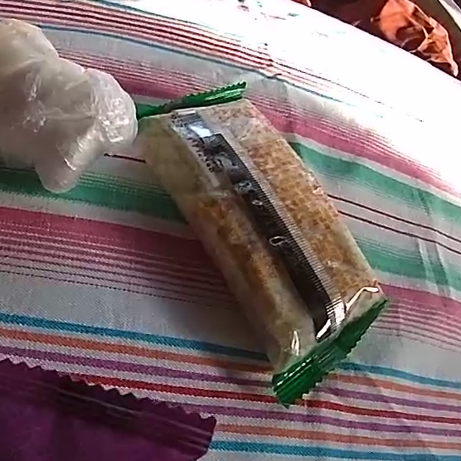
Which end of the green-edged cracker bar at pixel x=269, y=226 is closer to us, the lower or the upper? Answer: lower
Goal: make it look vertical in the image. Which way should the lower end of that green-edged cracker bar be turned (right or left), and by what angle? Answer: turn it left by 33 deg
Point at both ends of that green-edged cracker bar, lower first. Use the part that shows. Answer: x=351, y=370 and x=172, y=91
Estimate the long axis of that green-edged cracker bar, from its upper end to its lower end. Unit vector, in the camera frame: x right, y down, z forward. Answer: [0.51, 0.81, -0.27]
